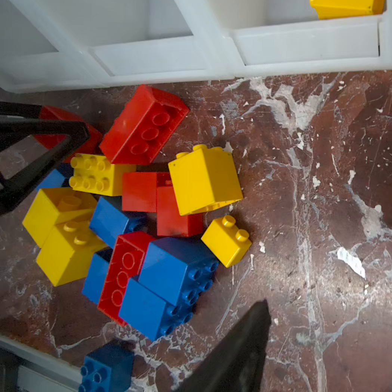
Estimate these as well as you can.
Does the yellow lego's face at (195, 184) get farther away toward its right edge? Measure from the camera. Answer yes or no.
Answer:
No.
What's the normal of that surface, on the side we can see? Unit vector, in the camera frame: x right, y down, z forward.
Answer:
x=-0.71, y=0.07, z=-0.70
